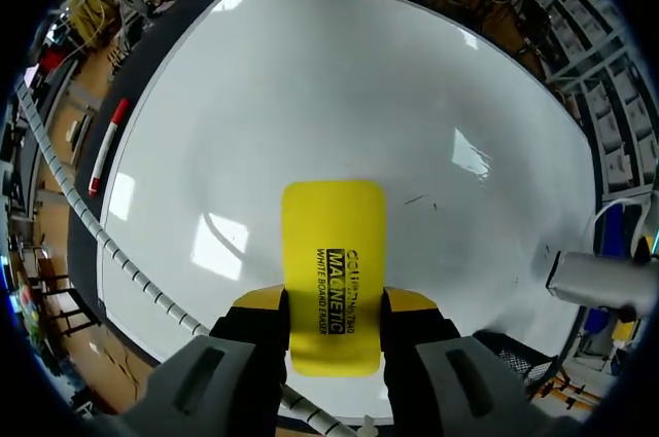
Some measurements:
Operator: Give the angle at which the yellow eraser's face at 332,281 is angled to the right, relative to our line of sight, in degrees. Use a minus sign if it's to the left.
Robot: -1
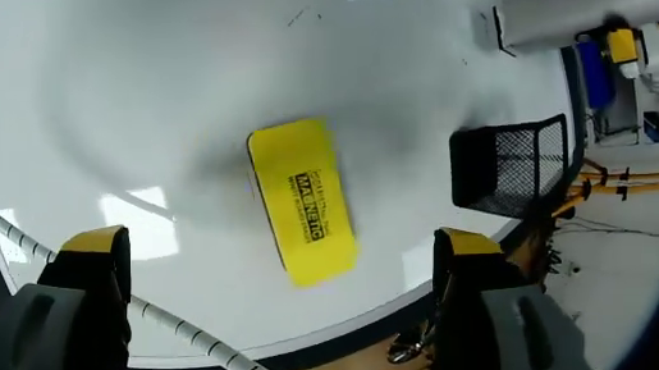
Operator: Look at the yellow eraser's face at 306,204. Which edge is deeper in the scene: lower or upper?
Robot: Lower
